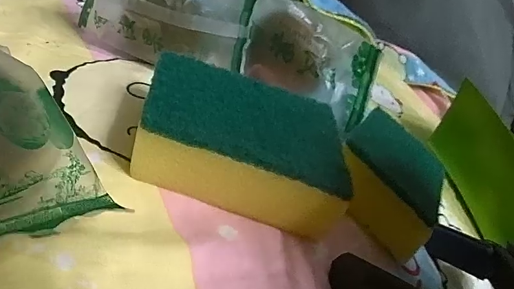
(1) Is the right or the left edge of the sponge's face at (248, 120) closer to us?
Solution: left
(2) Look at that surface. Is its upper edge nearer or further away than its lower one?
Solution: further away
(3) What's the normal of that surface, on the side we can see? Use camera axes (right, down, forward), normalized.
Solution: [0.38, -0.72, -0.58]
